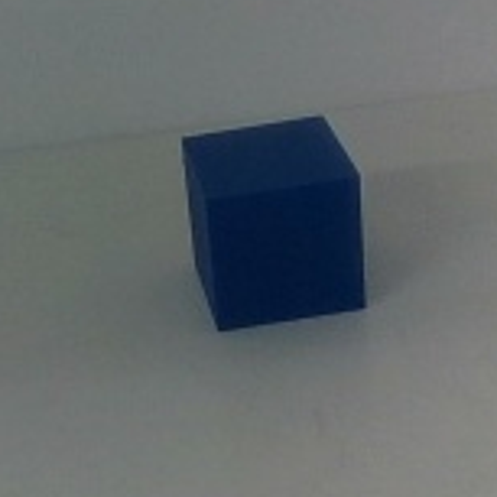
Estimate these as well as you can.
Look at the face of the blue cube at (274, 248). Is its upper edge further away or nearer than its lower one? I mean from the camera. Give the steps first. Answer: Normal (right, down, forward): [0.16, 0.62, -0.77]
Result: Nearer
